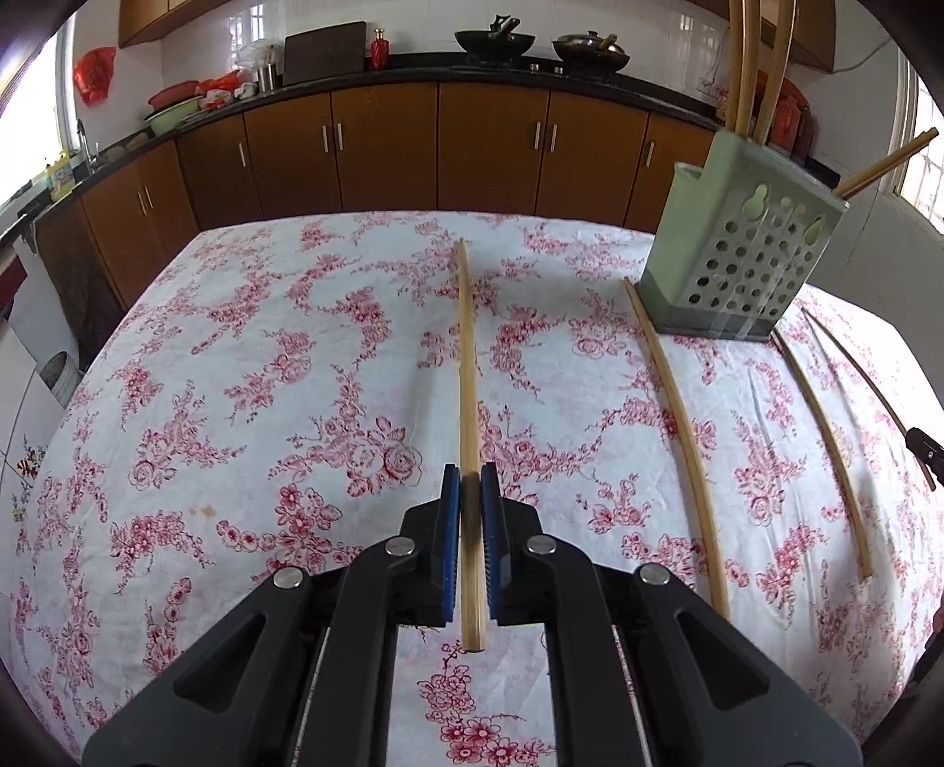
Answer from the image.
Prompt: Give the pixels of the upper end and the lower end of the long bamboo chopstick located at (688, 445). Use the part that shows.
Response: (625, 277) and (720, 620)

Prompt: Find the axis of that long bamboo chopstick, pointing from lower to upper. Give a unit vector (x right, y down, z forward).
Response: (0.05, -0.77, 0.64)

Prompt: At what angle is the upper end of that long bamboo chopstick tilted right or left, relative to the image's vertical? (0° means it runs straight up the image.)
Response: Left by 16°.

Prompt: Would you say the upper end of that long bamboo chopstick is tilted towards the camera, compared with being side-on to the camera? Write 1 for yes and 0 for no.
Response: 0

